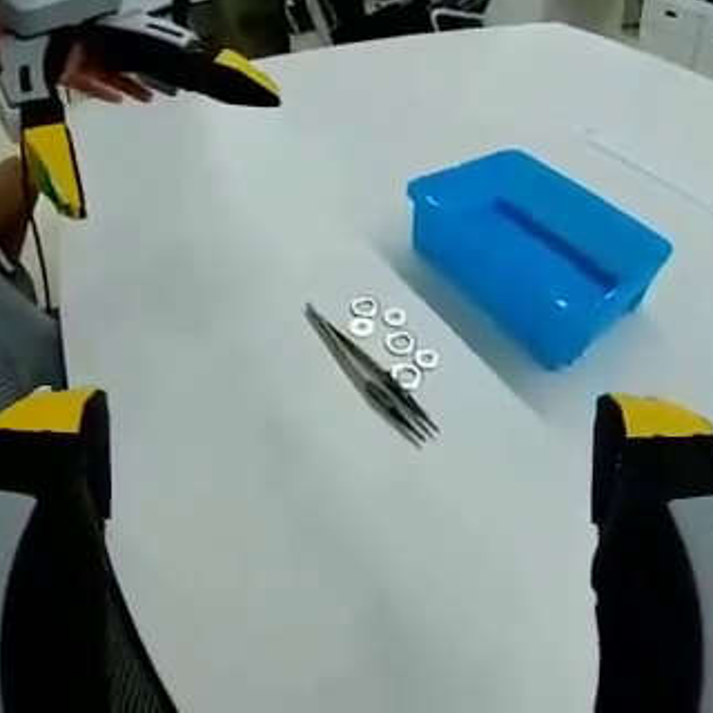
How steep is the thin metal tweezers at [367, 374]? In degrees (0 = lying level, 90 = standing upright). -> 0 deg
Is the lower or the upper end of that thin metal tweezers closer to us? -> lower
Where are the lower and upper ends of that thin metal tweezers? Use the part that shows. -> [431, 440] and [305, 306]
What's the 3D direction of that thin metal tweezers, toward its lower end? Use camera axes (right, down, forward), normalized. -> x=0.58, y=0.64, z=-0.50
